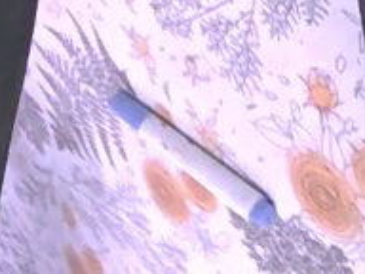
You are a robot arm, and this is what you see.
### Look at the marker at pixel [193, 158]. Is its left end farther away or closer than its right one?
farther away

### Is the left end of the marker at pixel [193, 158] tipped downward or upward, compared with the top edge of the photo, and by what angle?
37° upward

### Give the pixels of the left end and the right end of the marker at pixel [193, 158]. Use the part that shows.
[113, 97] and [276, 222]

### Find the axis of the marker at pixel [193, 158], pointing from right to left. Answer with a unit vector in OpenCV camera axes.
[-0.65, -0.46, 0.61]

